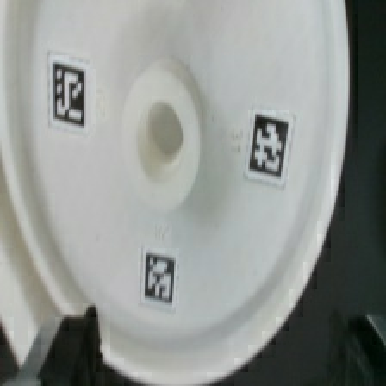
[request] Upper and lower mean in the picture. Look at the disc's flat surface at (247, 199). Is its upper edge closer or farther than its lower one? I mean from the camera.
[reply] Closer
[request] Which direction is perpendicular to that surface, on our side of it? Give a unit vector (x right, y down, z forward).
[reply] (-0.07, 0.36, -0.93)
